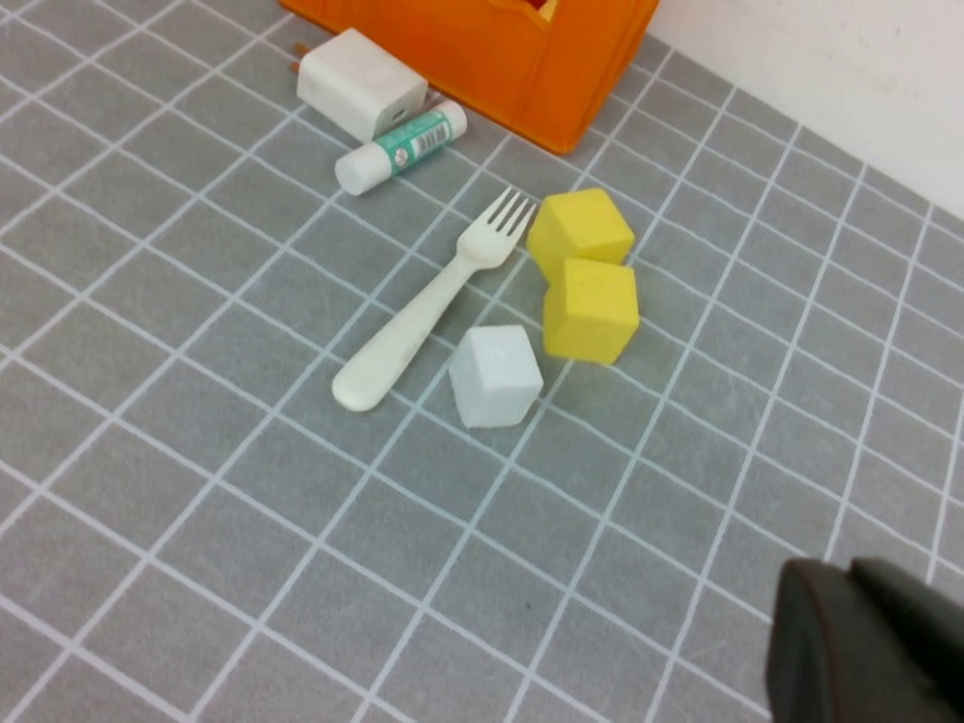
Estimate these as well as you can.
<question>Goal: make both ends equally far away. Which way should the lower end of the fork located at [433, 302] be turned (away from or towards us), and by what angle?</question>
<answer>Turn it away from us by 41 deg</answer>
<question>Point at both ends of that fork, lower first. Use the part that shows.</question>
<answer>[342, 405] and [524, 197]</answer>
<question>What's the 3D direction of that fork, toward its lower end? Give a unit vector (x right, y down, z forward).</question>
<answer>(-0.47, 0.61, -0.64)</answer>
